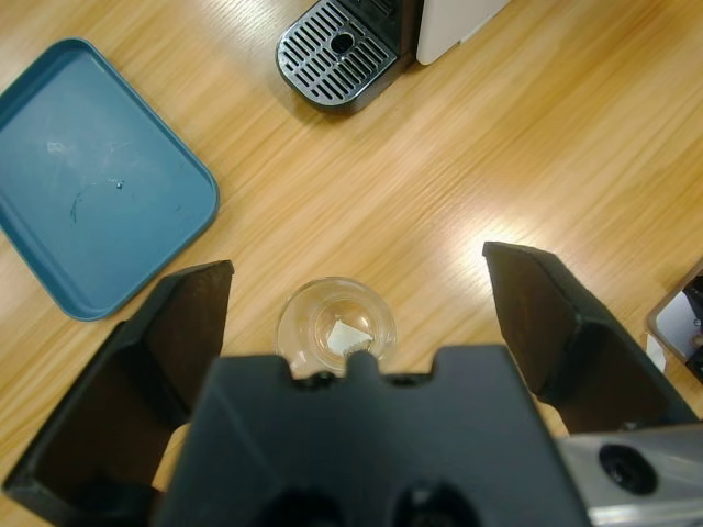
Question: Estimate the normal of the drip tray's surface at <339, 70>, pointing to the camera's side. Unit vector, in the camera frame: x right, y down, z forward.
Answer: x=-0.07, y=-0.10, z=-0.99

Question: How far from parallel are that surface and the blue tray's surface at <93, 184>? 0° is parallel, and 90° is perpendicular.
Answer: 1 degree

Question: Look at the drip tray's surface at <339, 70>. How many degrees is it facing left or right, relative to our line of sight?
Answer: 7 degrees left

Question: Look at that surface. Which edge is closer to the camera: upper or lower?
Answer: the lower edge

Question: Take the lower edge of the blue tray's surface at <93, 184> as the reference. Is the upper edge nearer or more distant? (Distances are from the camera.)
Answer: more distant

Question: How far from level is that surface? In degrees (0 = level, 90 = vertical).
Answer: 1 degree

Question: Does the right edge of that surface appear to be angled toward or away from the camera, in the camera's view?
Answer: toward the camera

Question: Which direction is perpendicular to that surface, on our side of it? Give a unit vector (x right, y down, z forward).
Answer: x=-0.07, y=-0.13, z=-0.99

